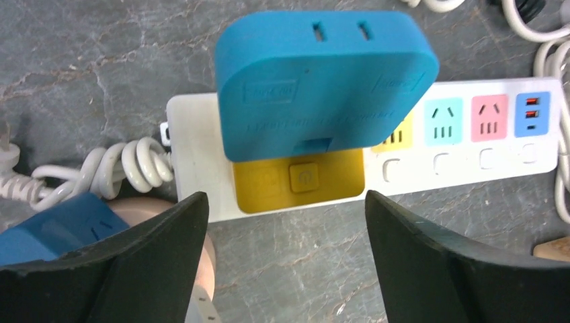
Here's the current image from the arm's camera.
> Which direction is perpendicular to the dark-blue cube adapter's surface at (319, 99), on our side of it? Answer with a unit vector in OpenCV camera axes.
x=0.19, y=0.87, z=-0.46
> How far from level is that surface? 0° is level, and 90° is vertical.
54 degrees.
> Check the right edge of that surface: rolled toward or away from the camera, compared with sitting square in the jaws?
Away.
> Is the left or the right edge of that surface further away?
Right.
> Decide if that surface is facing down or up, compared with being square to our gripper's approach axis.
Down.
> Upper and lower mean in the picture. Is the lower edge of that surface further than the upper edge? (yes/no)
Yes.
